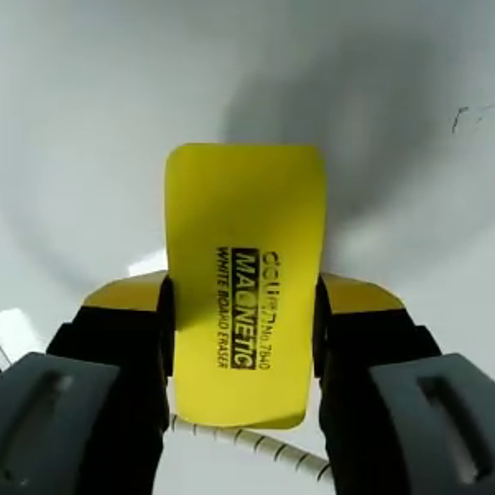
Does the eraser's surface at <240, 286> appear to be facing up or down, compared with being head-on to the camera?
down
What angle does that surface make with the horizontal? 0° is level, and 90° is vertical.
4 degrees
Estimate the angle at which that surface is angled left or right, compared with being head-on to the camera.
3 degrees left
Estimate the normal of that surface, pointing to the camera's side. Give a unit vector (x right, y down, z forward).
[-0.02, 0.24, -0.97]
